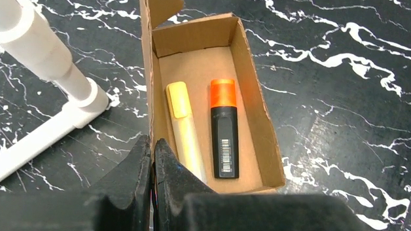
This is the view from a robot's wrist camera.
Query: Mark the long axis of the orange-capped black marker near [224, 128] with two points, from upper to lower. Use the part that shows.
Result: [220, 79] and [229, 178]
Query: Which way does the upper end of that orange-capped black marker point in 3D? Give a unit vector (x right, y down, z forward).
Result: x=-0.07, y=-0.97, z=0.23
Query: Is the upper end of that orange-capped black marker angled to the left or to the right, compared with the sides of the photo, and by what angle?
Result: 5 degrees to the left.
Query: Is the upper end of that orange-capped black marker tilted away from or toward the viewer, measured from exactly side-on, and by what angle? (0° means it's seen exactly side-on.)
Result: 11 degrees away from the viewer.
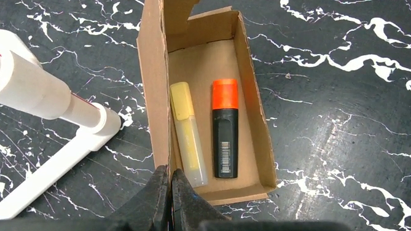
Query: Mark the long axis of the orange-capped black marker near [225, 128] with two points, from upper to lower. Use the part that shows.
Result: [226, 79] and [224, 178]
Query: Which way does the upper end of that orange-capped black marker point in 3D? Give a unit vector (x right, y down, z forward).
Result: x=0.02, y=-0.99, z=0.12
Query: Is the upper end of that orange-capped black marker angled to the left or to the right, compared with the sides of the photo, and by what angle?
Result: 1 degree to the right.
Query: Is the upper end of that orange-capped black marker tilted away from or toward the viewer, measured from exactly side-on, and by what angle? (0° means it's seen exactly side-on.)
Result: 4 degrees away from the viewer.
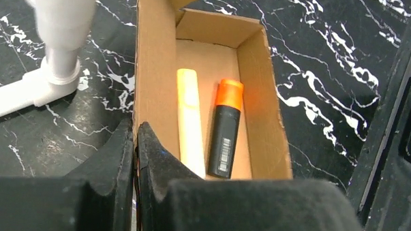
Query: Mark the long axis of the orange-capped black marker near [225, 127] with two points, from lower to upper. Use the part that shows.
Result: [219, 176] and [231, 79]
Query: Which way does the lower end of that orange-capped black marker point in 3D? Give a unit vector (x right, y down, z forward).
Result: x=-0.15, y=0.93, z=-0.33
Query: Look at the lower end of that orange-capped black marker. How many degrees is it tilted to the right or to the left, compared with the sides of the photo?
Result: 7 degrees to the left.
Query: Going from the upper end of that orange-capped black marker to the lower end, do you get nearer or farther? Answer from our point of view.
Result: Nearer.
